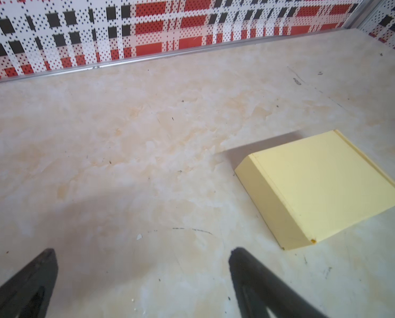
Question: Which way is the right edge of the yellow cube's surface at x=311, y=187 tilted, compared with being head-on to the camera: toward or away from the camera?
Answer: away from the camera

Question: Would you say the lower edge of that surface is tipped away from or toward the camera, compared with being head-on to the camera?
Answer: toward the camera

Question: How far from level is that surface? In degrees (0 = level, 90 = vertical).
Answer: 1 deg

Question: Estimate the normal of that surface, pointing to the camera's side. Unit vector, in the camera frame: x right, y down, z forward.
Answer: x=0.29, y=-0.55, z=-0.79

